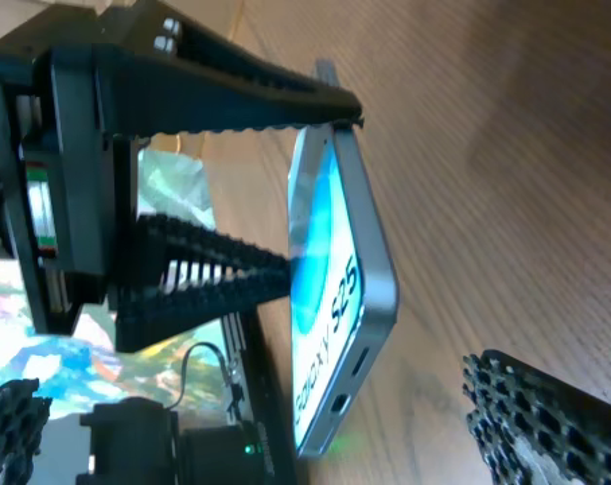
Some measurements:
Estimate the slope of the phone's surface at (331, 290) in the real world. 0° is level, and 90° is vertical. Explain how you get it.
Normal (right, down, forward): x=-0.98, y=-0.14, z=-0.15
Up: x=-0.88, y=-0.09, z=-0.46
Result: 19 degrees
